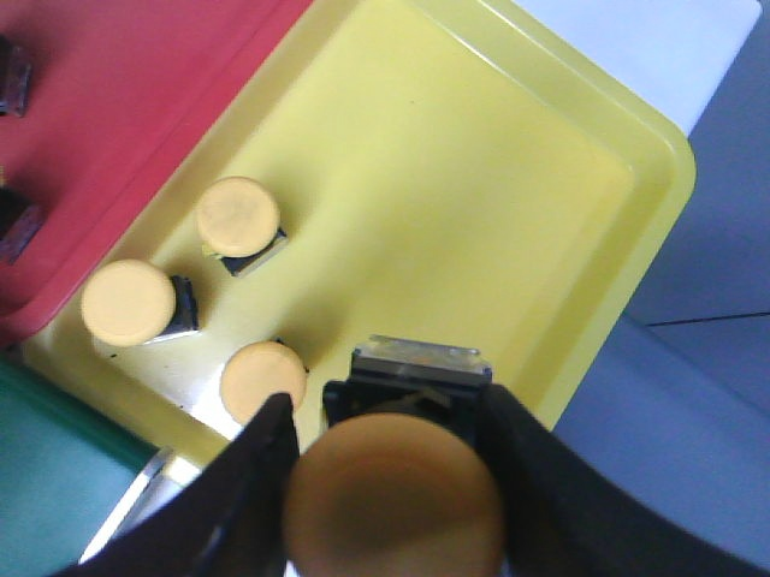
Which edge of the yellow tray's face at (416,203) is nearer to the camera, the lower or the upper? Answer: Lower.
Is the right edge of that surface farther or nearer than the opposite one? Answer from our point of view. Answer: Farther.
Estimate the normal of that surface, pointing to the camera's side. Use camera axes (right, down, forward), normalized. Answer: [0.15, -0.12, -0.98]
